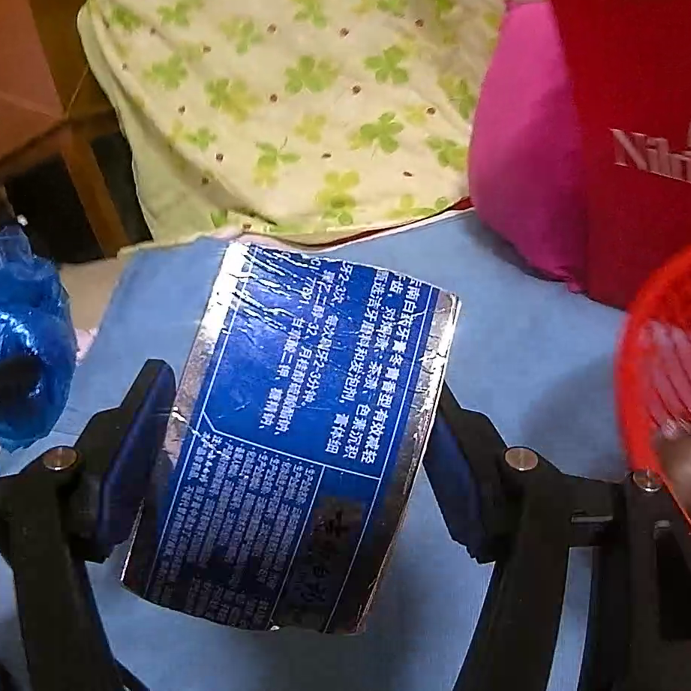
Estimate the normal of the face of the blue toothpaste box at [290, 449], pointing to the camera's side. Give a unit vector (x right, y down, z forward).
(0.14, -0.18, -0.97)
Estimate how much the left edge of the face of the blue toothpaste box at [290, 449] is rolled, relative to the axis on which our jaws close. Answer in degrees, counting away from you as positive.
-1
